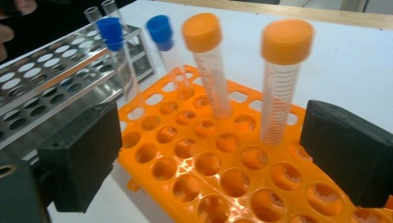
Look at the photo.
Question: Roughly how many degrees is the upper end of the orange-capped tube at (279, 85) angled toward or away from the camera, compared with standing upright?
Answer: toward the camera by 4°

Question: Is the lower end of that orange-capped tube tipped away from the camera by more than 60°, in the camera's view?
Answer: no

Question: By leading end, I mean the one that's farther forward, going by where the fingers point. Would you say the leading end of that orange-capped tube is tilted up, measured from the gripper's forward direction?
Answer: no

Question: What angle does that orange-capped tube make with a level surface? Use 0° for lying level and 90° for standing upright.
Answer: 85°

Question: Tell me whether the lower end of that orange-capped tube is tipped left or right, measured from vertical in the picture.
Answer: left

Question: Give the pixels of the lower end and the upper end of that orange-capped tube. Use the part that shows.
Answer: (269, 145) and (290, 19)

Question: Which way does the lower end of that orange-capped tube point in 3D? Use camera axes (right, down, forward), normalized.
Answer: (0.19, 0.62, 0.76)

